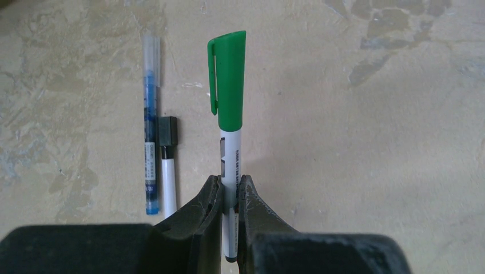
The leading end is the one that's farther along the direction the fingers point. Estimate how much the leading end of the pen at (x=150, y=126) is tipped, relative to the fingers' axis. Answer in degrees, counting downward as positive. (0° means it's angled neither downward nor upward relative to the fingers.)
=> -39
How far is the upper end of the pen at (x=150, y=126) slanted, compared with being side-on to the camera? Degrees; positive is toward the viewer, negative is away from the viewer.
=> -7
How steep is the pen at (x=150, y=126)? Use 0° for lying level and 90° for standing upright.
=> 2°
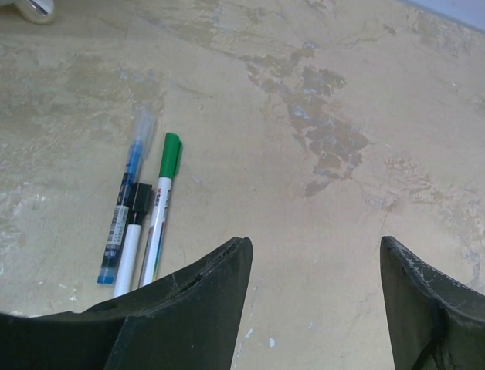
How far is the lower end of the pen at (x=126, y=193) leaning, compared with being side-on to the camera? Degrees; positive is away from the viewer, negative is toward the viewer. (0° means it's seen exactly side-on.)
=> -19
